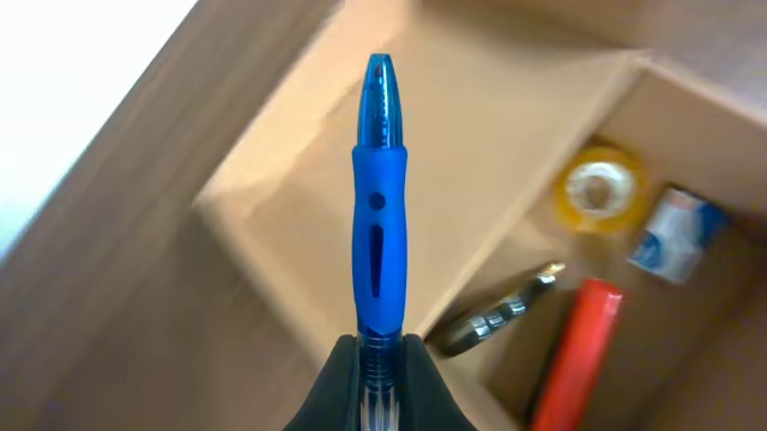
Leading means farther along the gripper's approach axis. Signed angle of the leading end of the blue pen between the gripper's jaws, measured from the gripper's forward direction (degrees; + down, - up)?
-72
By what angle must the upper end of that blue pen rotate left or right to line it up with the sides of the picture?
0 degrees.
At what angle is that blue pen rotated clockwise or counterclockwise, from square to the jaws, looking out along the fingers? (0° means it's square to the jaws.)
0 degrees.
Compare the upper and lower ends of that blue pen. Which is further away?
Lower.
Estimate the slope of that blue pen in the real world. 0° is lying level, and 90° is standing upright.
15 degrees.
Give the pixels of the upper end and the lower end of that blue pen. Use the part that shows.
(380, 54) and (379, 429)
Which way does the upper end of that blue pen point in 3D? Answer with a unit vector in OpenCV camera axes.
(0.00, -0.99, -0.14)
